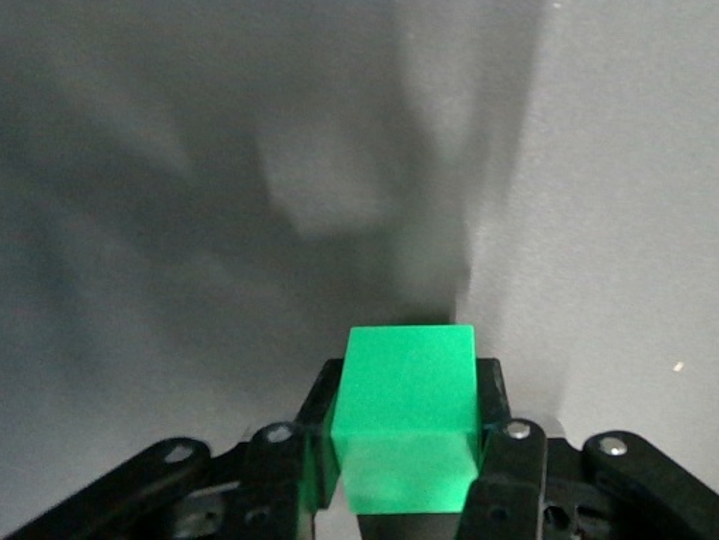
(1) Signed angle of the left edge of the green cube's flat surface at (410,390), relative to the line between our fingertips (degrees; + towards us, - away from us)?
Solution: 2
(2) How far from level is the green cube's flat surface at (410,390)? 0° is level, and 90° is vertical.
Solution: 89°
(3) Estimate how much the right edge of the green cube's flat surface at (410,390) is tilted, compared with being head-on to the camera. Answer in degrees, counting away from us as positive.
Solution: -2
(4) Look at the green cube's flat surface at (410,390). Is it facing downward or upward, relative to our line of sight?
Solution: up
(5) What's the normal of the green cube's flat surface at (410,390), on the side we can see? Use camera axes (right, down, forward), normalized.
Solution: [-0.07, -0.81, -0.59]
